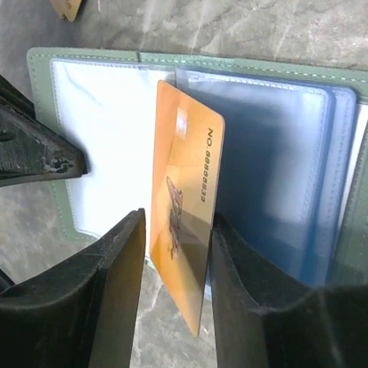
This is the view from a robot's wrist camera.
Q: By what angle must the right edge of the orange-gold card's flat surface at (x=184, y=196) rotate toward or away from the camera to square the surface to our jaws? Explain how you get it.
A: Normal (right, down, forward): [-0.88, 0.14, -0.46]
Line between the fingertips: [1.00, 0.00, -0.02]
Result: turn it 60° away from the camera
